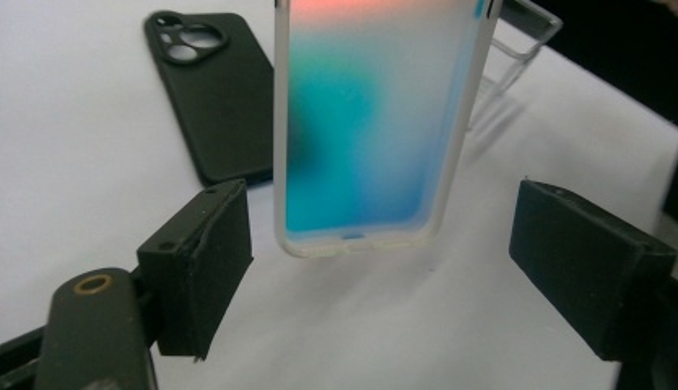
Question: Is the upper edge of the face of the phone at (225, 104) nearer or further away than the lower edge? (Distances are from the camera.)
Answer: Further away

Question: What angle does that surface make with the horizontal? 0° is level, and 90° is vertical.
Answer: 0 deg

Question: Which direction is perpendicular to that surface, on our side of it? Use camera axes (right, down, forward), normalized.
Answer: x=0.23, y=-0.55, z=-0.80

